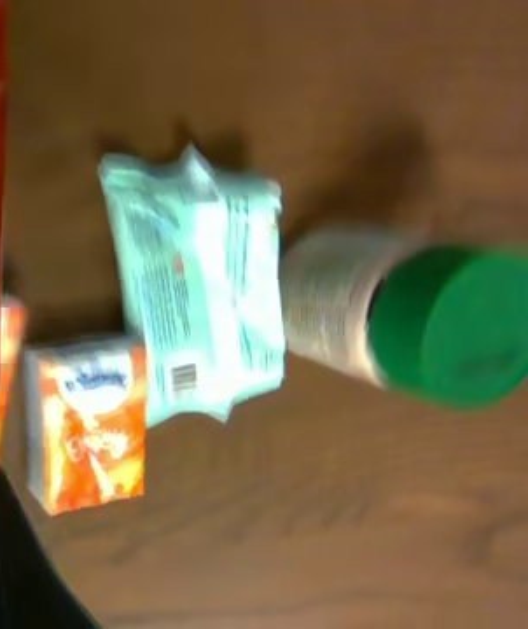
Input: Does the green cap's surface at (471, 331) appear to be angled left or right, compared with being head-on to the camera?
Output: Right
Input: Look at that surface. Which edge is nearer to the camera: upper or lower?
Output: The upper edge
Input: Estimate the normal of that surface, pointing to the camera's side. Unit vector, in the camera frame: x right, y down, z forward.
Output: (0.62, 0.20, -0.76)
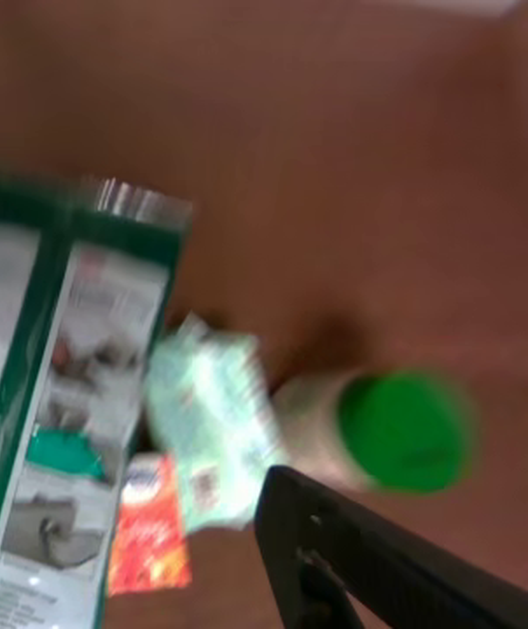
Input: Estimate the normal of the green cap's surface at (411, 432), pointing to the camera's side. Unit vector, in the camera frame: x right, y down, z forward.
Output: (0.41, -0.20, -0.89)
